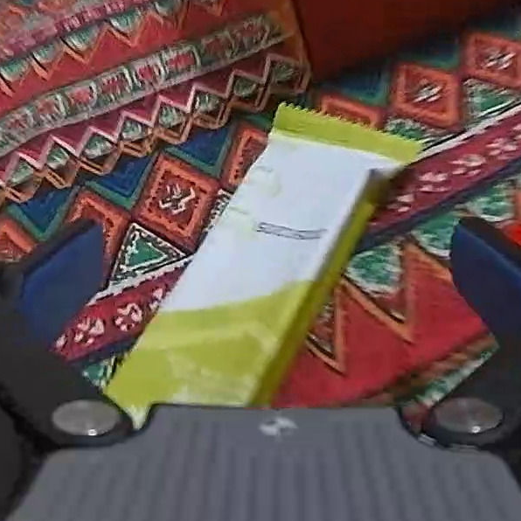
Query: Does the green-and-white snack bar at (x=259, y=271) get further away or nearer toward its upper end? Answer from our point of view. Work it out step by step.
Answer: Ends: upper (x=360, y=106); lower (x=155, y=431)
Axis, lower to upper (right, down, forward): x=0.47, y=-0.76, z=0.45
Result: further away
